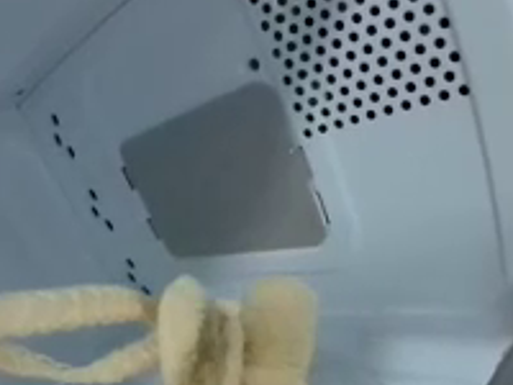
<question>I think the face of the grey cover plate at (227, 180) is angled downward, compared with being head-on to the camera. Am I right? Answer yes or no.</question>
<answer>Yes</answer>
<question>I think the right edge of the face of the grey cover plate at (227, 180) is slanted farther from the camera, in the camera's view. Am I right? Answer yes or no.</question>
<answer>No</answer>
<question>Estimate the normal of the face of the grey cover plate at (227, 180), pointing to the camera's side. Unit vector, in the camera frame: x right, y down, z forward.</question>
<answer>(-0.51, 0.40, -0.76)</answer>
